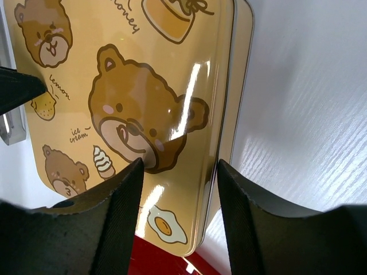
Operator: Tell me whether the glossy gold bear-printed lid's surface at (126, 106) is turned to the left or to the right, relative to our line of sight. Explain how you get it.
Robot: Normal (right, down, forward): (-0.47, 0.30, -0.83)
Result: left
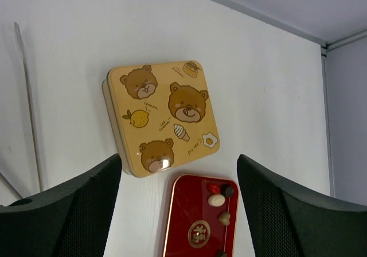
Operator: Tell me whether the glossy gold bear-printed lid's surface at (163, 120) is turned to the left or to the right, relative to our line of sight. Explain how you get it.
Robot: Normal (right, down, forward): (0.48, -0.11, -0.87)
Result: right
